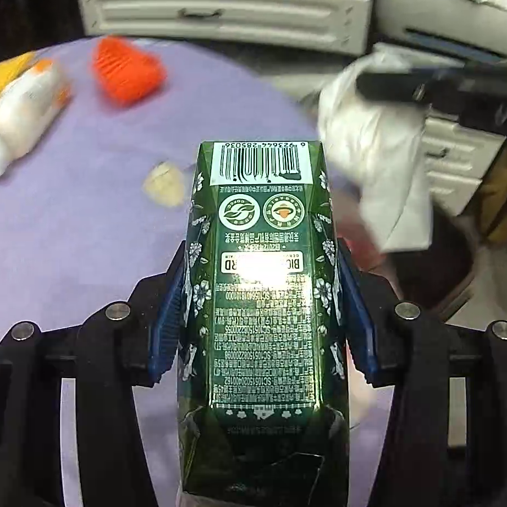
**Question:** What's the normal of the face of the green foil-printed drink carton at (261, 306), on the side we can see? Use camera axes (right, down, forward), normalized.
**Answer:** x=-0.03, y=-0.35, z=-0.94

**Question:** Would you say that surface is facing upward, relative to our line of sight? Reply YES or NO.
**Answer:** YES

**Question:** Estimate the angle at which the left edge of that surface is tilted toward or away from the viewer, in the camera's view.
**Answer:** 0°.

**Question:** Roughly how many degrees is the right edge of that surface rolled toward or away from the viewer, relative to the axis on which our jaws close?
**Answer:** Toward the viewer by 1°.

